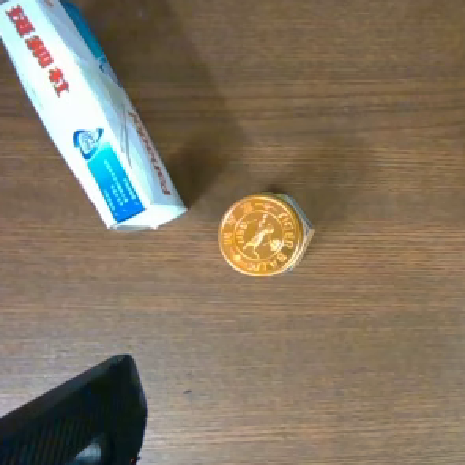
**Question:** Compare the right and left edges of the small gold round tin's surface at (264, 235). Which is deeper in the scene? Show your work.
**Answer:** Normal (right, down, forward): (-0.25, 0.05, -0.97)
Result: The left edge.

